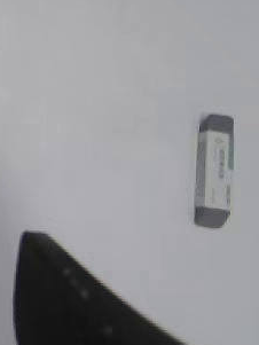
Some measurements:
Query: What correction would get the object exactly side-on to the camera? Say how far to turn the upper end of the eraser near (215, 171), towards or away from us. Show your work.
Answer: Ends: upper (218, 115); lower (211, 228)
Axis, lower to upper (right, down, forward): [0.10, -0.99, 0.14]
Result: turn it towards us by 9 deg
